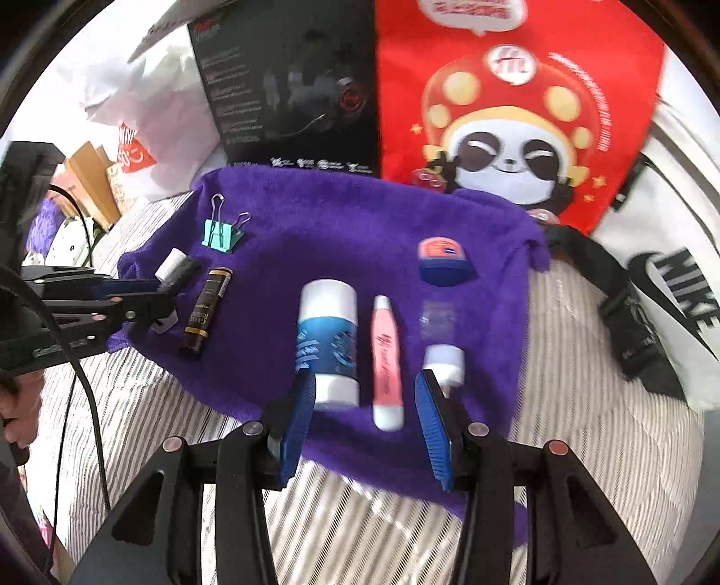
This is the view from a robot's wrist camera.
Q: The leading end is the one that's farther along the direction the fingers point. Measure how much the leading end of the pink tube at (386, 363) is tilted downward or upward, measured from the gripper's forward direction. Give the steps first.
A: Ends: upper (383, 295); lower (388, 431)
Axis, lower to upper (right, down, forward): [0.00, -0.85, 0.53]
Fingers: [0.02, -0.21, 0.98]
Result: up by 46°
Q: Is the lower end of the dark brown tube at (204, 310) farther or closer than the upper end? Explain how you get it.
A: Ends: lower (188, 356); upper (223, 266)
Axis, upper to lower (right, down, forward): [-0.13, 0.84, -0.53]
Result: closer
